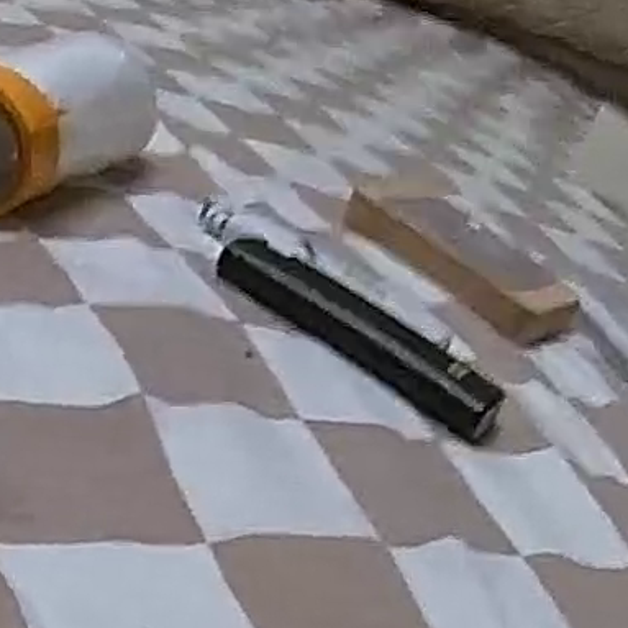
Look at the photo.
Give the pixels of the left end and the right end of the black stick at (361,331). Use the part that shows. (219,245) and (496,429)
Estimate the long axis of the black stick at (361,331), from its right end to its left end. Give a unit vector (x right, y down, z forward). x=-0.81, y=-0.49, z=0.33
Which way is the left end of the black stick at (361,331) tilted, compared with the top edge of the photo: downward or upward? up
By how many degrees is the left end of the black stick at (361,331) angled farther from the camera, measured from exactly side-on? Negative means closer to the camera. 17
